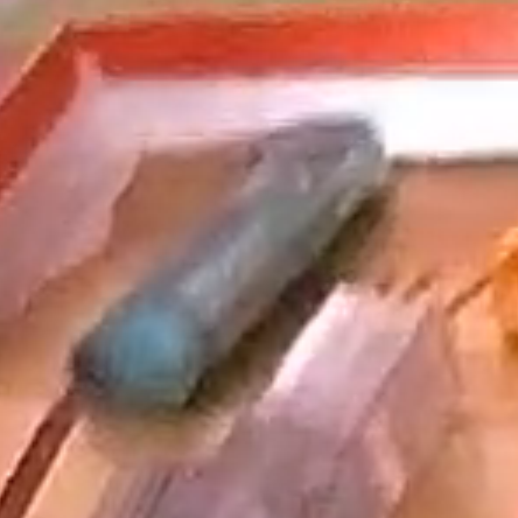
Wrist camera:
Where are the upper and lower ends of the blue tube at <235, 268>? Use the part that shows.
<372, 131> and <99, 407>
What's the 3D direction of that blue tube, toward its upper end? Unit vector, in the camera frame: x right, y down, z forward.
x=0.48, y=-0.49, z=0.72
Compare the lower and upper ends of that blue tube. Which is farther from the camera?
the upper end
